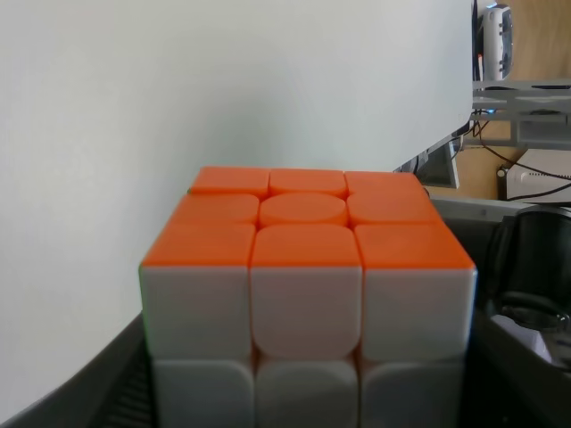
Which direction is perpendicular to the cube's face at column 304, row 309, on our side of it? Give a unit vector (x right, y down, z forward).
x=0.01, y=0.37, z=-0.93
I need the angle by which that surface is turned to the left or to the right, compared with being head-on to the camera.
3° to the right
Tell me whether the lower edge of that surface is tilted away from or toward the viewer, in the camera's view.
away from the viewer
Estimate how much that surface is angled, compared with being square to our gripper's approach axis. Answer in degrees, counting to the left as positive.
0
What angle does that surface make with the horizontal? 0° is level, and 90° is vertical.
50°
